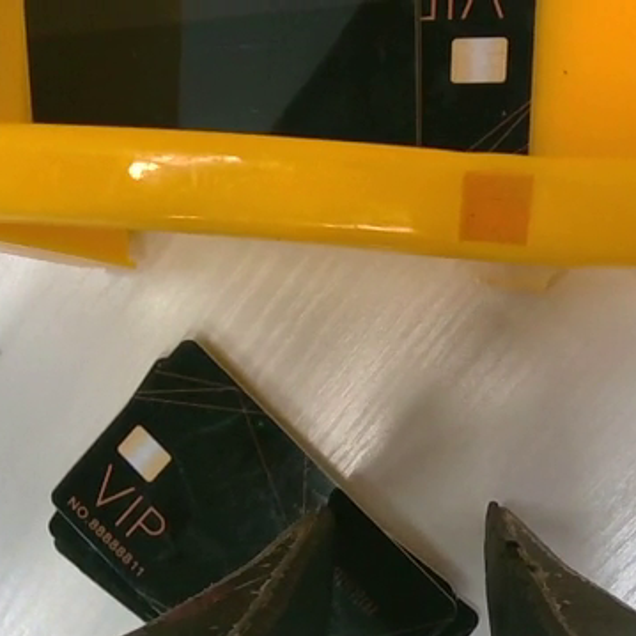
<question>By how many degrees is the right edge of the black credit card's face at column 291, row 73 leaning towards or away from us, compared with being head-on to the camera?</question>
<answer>19° towards us.</answer>
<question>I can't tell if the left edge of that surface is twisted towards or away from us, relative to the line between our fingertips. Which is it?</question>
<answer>Away from us.</answer>
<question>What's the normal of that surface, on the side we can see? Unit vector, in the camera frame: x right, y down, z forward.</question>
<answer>[-0.29, -0.03, -0.96]</answer>
